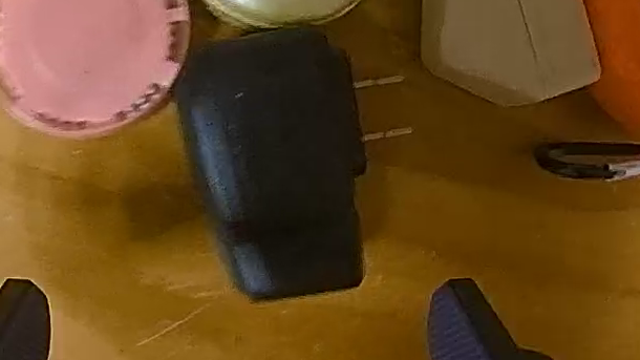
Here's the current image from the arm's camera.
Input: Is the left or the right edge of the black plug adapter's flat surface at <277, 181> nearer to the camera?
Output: the left edge
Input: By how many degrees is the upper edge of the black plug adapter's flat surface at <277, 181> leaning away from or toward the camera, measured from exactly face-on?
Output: 2 degrees toward the camera
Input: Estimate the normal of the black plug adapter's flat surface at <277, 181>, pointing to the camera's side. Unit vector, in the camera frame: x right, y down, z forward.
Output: (0.25, 0.03, -0.97)
